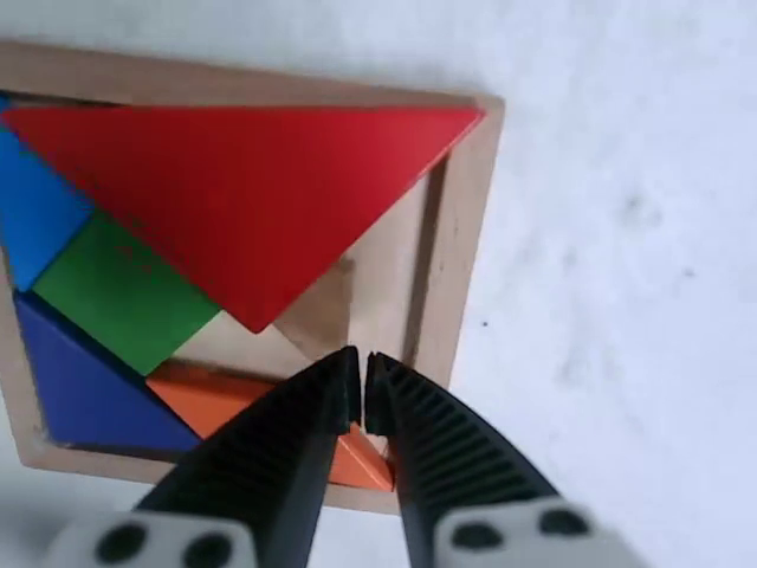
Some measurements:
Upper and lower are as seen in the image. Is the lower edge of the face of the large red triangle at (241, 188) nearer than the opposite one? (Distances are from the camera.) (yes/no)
No

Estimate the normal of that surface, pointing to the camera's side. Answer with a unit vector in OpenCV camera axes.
(-0.06, 0.40, -0.91)

